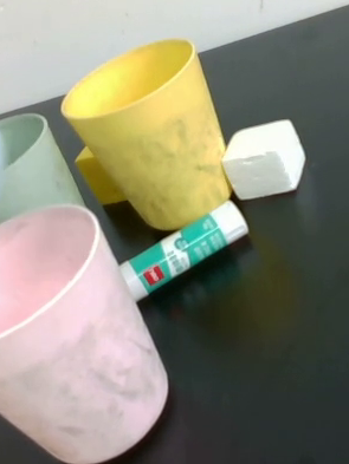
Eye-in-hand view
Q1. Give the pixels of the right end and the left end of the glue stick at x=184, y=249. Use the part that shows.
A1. x=241, y=215 and x=125, y=284

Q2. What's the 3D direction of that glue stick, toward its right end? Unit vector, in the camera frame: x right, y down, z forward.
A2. [0.86, -0.51, 0.03]

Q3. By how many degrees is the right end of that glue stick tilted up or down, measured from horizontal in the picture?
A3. Up by 31 degrees.

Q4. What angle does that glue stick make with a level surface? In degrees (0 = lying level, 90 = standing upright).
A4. 1 degree.

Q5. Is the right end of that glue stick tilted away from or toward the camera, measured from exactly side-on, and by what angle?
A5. Away from the camera by 2 degrees.

